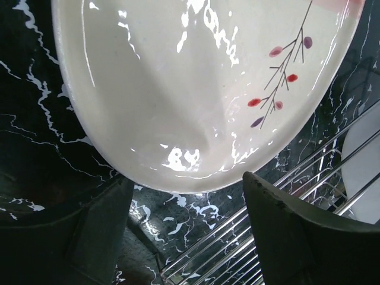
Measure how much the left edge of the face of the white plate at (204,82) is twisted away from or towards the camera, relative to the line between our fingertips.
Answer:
Towards by 33°
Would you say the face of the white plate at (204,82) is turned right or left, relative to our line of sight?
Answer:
Right
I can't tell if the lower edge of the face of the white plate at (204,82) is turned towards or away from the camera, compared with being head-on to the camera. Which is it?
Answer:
Away
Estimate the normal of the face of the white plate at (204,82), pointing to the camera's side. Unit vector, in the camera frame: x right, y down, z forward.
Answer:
x=0.53, y=0.49, z=-0.69
